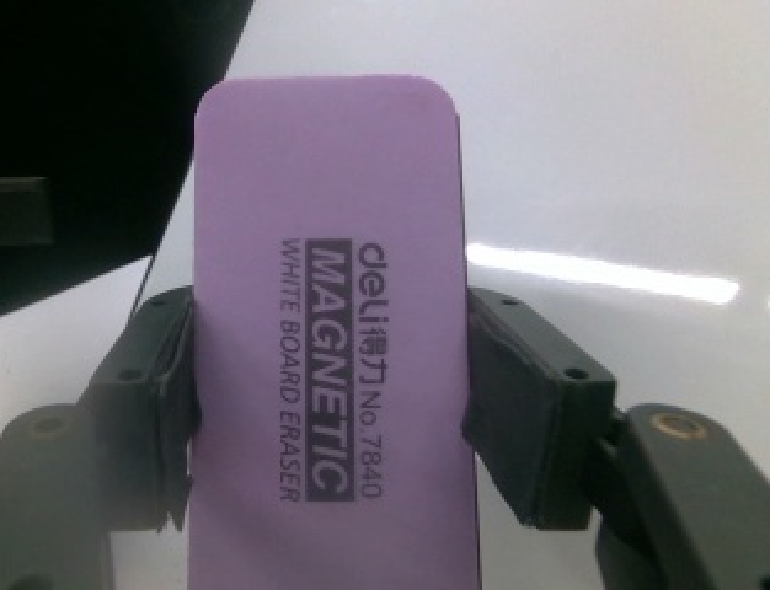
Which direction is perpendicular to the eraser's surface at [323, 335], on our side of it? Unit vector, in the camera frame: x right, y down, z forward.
(0.18, -0.07, -0.98)
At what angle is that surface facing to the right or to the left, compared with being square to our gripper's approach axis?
Left by 1 deg
